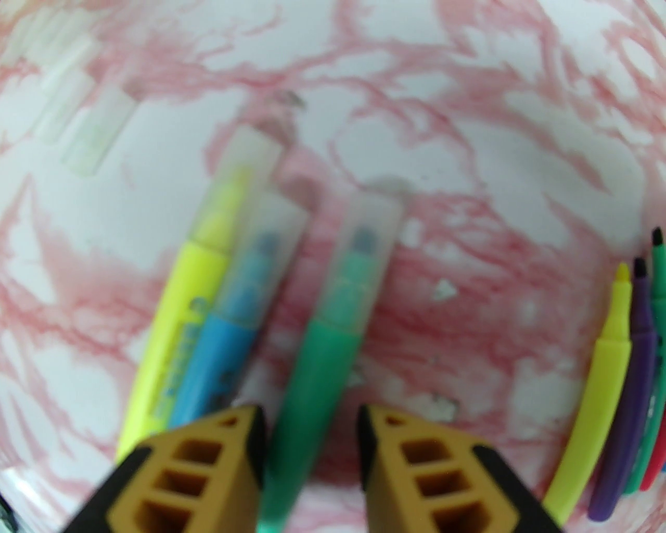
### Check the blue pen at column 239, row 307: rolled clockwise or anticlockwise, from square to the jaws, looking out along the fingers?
clockwise

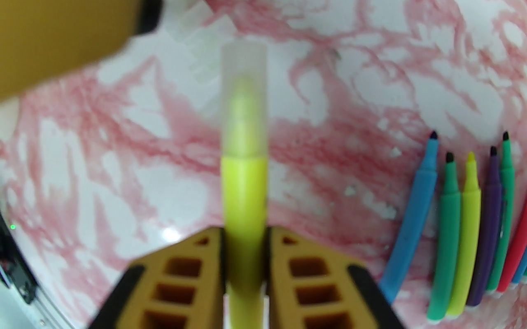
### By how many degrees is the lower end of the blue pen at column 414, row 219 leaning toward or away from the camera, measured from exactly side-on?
away from the camera by 4°

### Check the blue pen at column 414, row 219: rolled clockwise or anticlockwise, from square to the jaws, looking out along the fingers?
clockwise

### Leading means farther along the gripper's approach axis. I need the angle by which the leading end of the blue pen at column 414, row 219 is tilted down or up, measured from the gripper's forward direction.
up by 52°

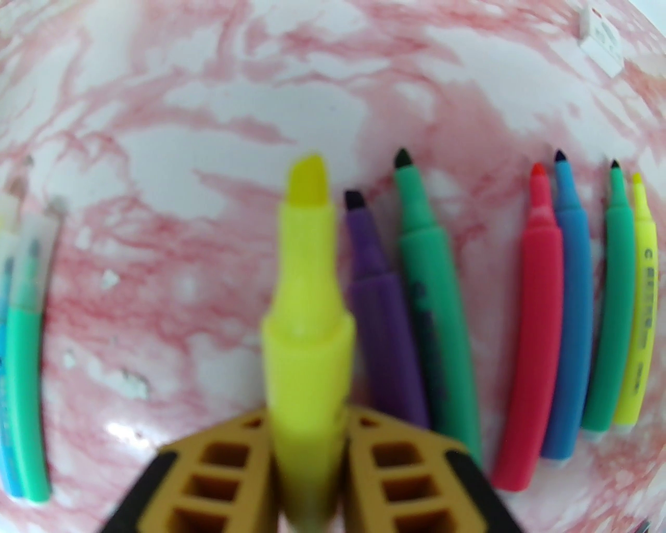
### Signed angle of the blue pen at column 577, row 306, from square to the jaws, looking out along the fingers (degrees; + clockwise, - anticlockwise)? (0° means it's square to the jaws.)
3

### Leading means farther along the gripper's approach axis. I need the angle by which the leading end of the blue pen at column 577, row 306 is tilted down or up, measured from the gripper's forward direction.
up by 53°

